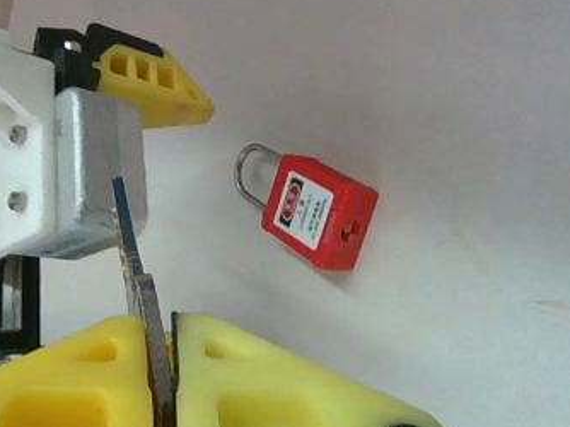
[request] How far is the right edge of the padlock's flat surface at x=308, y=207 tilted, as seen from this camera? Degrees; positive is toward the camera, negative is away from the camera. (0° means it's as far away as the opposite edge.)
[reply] 45
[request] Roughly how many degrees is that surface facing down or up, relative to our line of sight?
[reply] 5° up
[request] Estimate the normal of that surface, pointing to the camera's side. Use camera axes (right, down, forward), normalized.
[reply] (-0.73, -0.06, -0.68)
